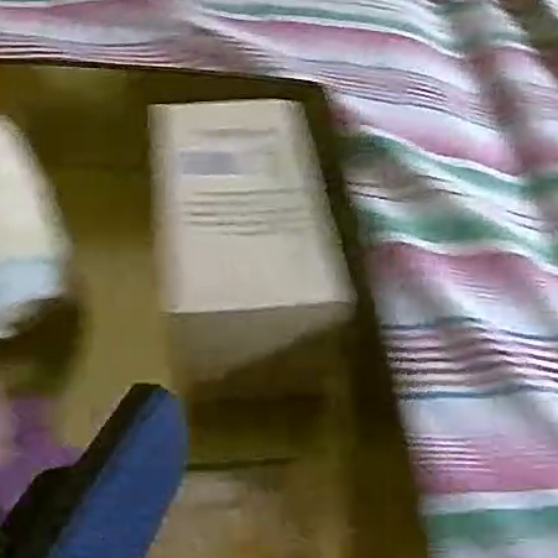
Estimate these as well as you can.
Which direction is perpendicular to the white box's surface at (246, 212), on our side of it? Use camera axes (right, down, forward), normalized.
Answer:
(0.08, -0.64, -0.76)
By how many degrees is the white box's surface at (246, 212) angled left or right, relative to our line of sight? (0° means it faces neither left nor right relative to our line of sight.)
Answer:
Right by 5°.
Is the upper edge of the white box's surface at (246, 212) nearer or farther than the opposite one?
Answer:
Farther.
